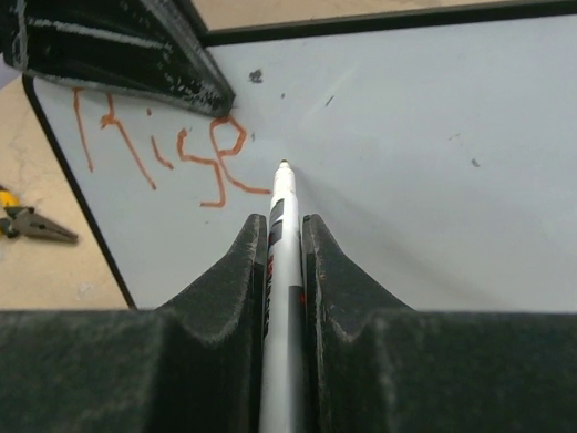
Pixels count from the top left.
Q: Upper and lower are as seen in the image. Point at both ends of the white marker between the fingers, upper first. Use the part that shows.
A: x=284, y=161 and x=283, y=432
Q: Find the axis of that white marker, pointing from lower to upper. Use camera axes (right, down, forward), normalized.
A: x=-0.01, y=-0.45, z=0.89
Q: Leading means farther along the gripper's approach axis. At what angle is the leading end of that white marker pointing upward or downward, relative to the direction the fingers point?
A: downward by 25 degrees
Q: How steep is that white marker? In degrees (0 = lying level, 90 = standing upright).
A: 29 degrees
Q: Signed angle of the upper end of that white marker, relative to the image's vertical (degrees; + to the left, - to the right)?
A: 0
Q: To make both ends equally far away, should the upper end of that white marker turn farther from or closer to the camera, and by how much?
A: turn it closer to the camera by 60 degrees
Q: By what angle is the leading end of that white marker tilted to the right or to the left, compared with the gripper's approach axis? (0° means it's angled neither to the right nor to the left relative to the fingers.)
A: to the left by 1 degree
